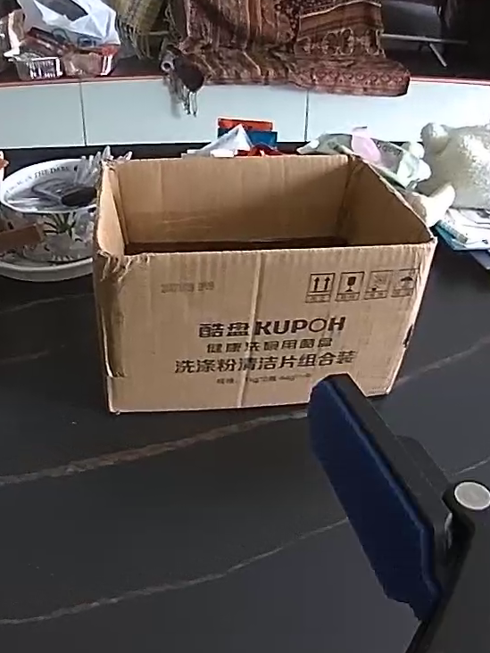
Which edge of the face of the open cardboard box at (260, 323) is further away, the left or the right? the right edge
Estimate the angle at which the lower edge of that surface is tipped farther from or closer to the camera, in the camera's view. 42° farther from the camera
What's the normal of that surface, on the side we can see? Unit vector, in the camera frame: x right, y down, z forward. x=0.15, y=0.67, z=-0.73
